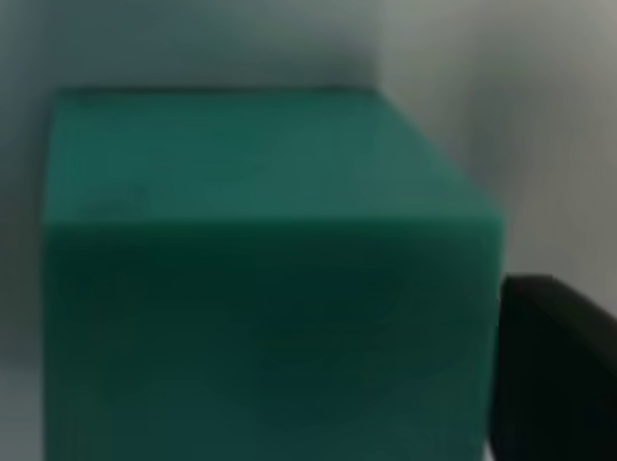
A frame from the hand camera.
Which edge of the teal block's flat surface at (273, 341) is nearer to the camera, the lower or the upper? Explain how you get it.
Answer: Normal (right, down, forward): (0.21, 0.38, -0.90)
Result: Upper.
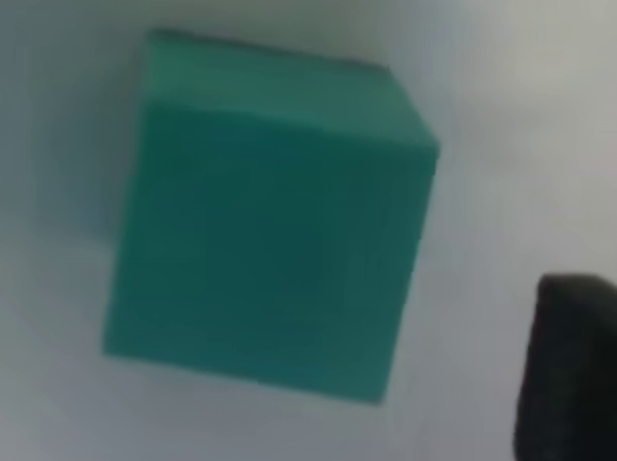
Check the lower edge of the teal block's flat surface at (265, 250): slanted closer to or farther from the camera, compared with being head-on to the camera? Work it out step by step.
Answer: Normal (right, down, forward): (0.07, 0.37, -0.92)
Result: Farther.
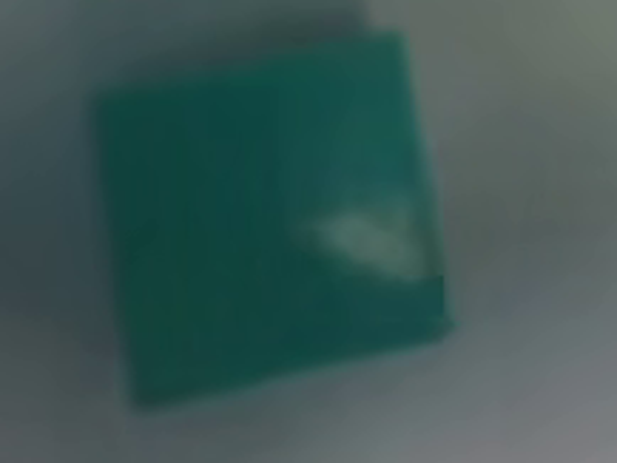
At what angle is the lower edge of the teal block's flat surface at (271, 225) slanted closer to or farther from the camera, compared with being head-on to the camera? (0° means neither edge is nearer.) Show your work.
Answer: Normal (right, down, forward): (0.02, 0.01, -1.00)
Result: 0°.
